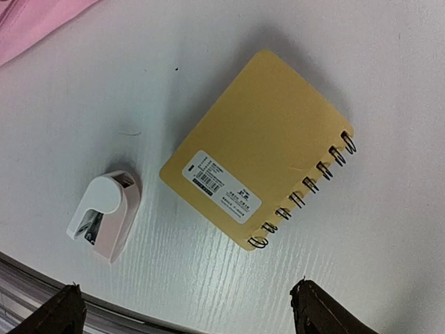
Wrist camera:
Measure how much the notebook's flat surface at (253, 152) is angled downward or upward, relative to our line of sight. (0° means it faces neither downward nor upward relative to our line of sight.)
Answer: 4 degrees down
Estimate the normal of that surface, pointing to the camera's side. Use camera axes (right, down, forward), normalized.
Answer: (-0.06, 0.11, -0.99)
